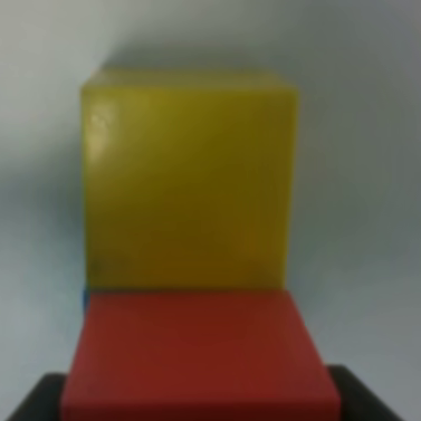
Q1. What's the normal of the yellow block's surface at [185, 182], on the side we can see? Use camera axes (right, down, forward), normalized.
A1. [0.08, 0.31, -0.95]

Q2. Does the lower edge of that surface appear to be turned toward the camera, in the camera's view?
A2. nope

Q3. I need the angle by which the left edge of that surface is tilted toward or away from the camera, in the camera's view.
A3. 3 deg toward

